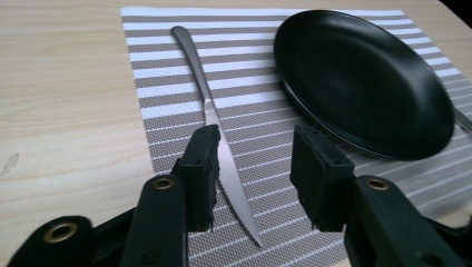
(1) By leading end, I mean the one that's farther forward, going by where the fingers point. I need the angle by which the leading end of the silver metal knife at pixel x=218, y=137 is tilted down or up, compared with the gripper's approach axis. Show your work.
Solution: Ends: upper x=183, y=24; lower x=253, y=249
Axis, lower to upper (right, down, forward): [-0.30, -0.86, 0.41]
Fingers: [0.00, -0.30, 0.95]
Result: Up by 47 degrees.
